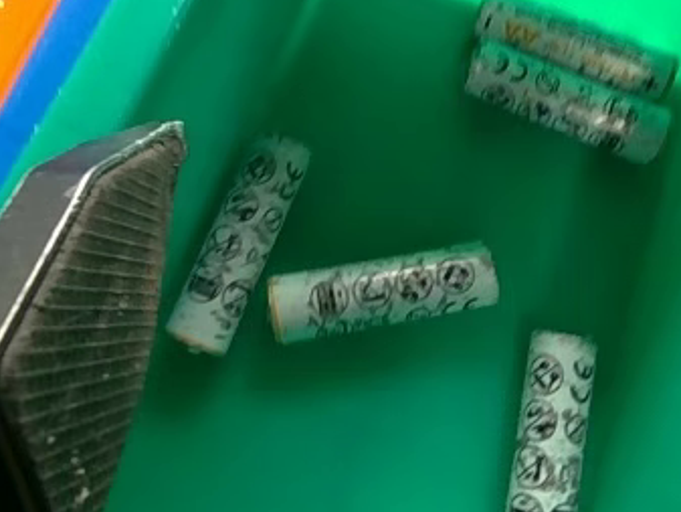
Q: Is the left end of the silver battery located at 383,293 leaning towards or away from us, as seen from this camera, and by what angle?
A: towards by 9°
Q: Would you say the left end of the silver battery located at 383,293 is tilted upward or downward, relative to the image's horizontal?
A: down
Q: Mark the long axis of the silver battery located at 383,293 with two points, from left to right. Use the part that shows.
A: 271,314 and 495,272
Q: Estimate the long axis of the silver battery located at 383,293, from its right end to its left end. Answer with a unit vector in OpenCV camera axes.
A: (-0.98, 0.17, -0.11)
